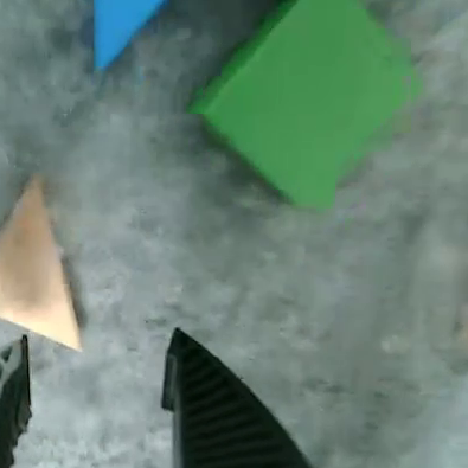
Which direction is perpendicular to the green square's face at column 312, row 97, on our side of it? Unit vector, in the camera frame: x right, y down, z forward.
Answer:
x=0.29, y=0.45, z=-0.84
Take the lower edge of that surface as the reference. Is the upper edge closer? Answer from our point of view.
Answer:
Yes.
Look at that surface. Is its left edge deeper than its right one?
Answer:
No.
